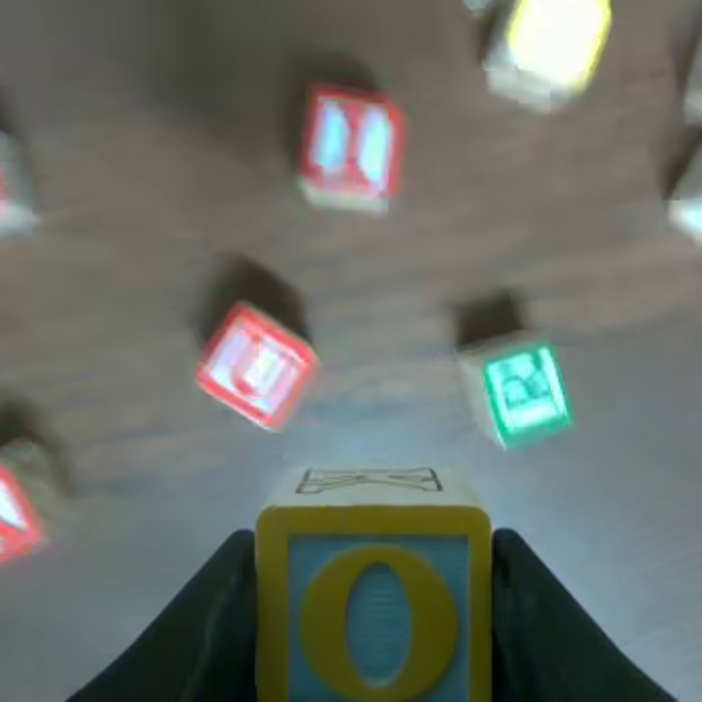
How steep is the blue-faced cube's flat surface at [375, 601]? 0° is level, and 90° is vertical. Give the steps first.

Normal (right, down, forward): (-0.02, -0.02, -1.00)
Up: (0.09, 0.10, -0.99)
Result: 9 degrees.

